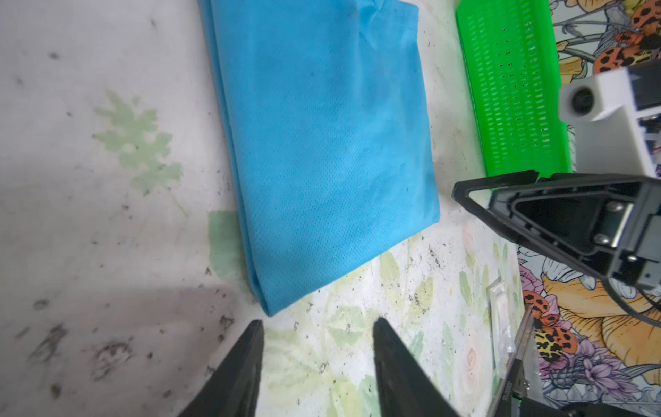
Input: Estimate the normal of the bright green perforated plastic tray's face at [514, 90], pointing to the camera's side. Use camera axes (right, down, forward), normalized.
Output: (-0.83, 0.31, -0.46)
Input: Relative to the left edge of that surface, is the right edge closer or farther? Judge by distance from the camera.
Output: Closer.
